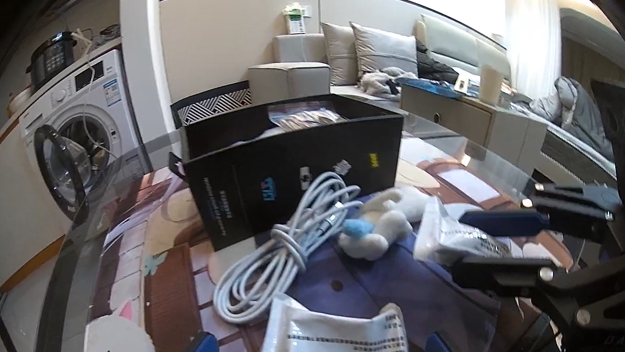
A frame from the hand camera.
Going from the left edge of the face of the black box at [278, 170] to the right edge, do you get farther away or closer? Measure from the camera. Farther away
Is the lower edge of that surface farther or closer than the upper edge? Farther
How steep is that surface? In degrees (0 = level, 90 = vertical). 89 degrees
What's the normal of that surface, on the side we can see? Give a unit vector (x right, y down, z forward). x=0.47, y=0.39, z=-0.79
